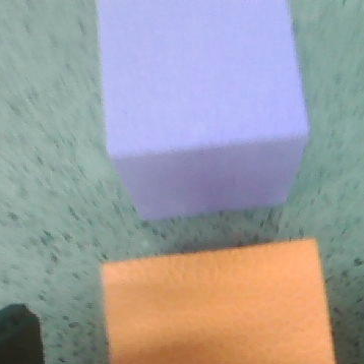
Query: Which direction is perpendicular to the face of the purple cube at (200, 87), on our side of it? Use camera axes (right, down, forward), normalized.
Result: x=-0.07, y=-0.34, z=-0.94
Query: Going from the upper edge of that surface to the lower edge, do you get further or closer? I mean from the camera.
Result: Closer.
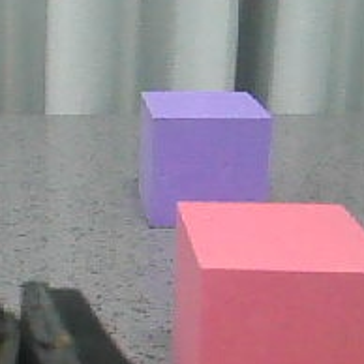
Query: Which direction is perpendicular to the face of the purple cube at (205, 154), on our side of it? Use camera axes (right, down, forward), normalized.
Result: x=0.12, y=0.36, z=-0.93
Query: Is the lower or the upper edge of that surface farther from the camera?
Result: The lower edge.
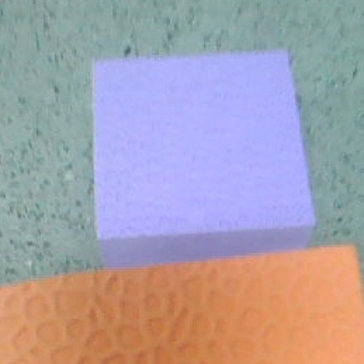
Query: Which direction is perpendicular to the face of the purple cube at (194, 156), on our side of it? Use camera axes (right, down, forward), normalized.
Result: x=0.02, y=-0.51, z=-0.86
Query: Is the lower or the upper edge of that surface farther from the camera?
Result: The upper edge.
